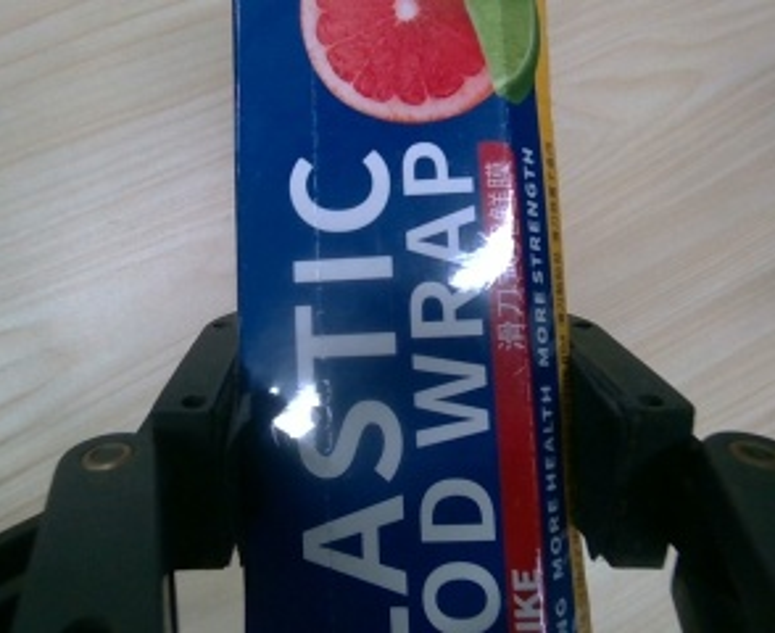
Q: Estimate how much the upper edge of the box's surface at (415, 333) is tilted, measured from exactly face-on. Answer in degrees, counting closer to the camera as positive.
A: -5
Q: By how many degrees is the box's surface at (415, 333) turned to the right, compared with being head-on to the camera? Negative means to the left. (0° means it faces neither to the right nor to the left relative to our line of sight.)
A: 5
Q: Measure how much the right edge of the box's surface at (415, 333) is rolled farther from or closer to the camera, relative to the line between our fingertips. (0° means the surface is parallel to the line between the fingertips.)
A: Closer to the camera by 2 degrees
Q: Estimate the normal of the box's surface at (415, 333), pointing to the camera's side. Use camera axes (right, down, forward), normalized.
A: (0.05, -0.11, -0.99)
